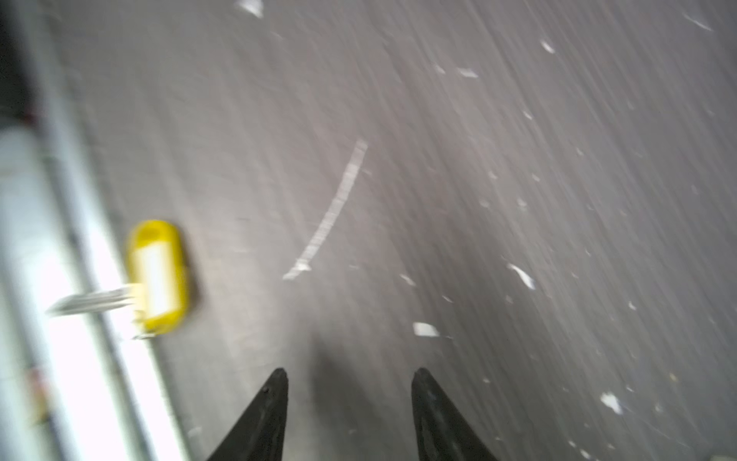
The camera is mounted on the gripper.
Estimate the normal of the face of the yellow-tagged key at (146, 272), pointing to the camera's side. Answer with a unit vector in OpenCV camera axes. x=0.05, y=-0.13, z=-0.99
